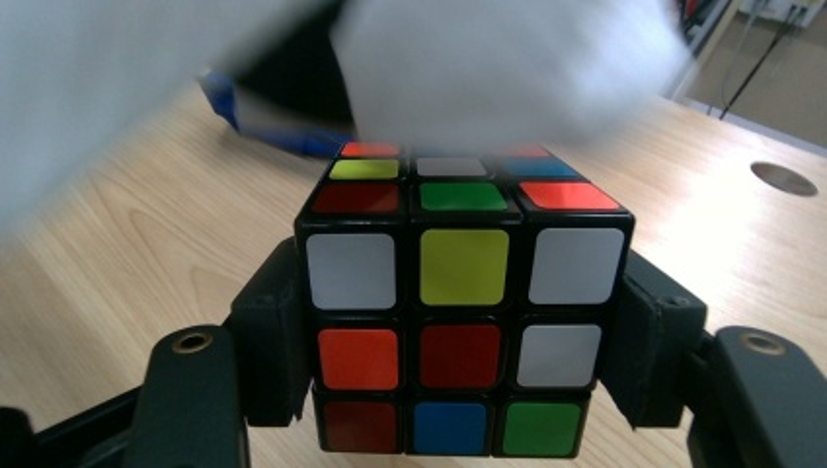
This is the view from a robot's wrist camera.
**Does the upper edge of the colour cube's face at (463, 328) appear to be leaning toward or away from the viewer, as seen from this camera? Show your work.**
Normal (right, down, forward): (0.02, 0.35, -0.94)
Result: toward the viewer

